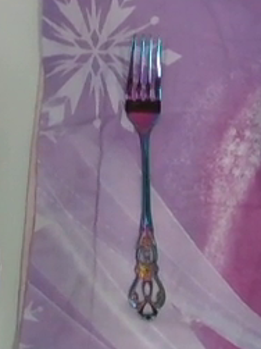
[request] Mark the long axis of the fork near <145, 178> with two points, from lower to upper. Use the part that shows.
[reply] <148, 319> and <142, 36>
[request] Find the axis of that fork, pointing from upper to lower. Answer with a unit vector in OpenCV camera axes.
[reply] (0.01, 0.98, -0.21)
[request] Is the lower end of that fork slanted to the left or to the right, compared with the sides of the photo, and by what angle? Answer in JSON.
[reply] {"direction": "right", "degrees": 1}
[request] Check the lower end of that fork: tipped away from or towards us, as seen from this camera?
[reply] towards
